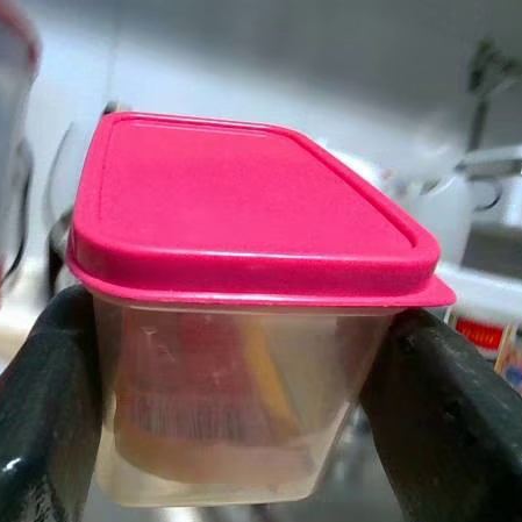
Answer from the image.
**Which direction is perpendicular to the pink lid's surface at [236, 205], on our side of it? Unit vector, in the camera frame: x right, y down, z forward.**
x=0.17, y=-0.89, z=-0.42

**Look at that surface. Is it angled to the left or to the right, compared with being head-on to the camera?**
To the right

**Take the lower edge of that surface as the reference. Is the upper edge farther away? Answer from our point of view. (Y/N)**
Y

